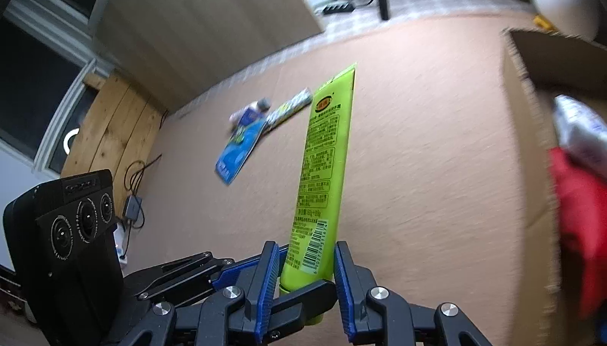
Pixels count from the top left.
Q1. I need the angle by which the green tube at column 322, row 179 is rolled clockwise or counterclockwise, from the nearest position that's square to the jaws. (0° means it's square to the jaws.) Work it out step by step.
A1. Ends: upper column 338, row 62; lower column 304, row 296
Axis, lower to upper (right, down, forward): [0.15, -0.98, 0.09]
Fingers: [0.00, -0.20, 0.98]
Result: 9 deg CW

